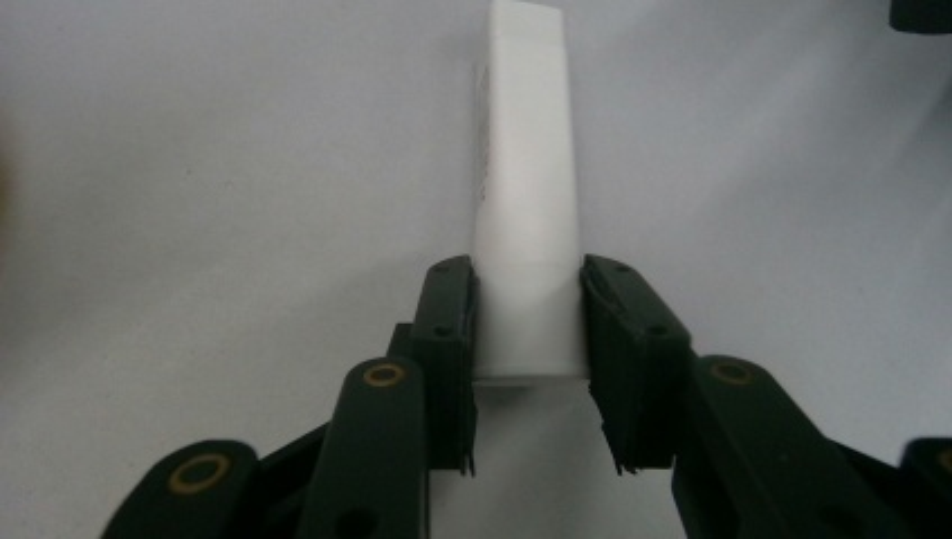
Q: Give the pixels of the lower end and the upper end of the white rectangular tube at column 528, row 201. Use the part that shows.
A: column 533, row 383 and column 522, row 1
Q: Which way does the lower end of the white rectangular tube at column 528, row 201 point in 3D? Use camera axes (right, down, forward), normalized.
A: x=-0.01, y=0.93, z=-0.36
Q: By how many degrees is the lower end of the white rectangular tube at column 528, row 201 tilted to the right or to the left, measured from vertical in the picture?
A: 2° right.
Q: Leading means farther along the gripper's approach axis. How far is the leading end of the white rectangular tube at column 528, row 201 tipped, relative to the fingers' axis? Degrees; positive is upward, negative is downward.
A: 52
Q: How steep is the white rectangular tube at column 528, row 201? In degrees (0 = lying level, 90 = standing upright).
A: 4°.
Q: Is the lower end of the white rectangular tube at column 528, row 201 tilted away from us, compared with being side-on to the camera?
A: No.
